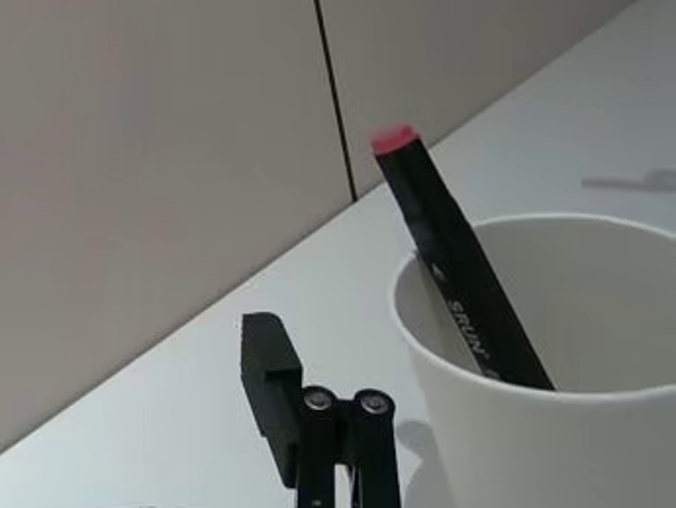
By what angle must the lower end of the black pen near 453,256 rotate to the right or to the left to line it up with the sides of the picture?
turn it 28 deg left

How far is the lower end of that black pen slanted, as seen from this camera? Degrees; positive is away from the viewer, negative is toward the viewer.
19

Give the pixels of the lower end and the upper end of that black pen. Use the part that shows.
527,396 and 388,131

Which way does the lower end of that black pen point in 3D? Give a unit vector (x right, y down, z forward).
x=0.41, y=0.87, z=0.27

